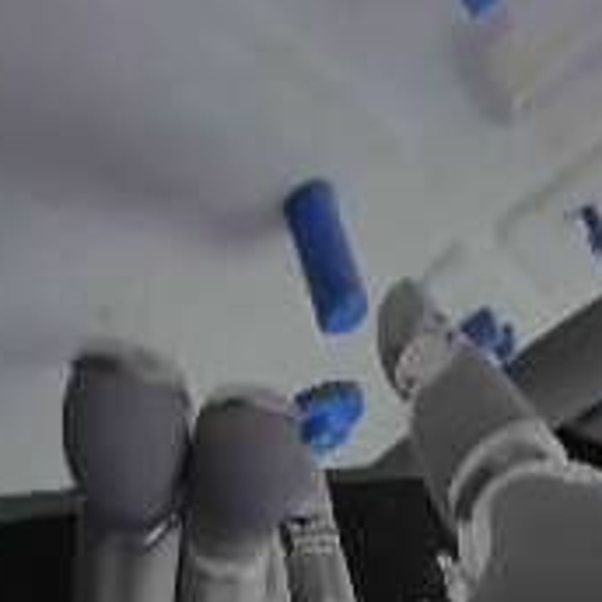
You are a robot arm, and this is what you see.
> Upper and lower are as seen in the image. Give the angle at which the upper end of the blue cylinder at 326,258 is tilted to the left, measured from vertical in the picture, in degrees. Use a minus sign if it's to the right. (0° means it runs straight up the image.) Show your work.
Ends: upper 303,186; lower 349,328
Result: 18
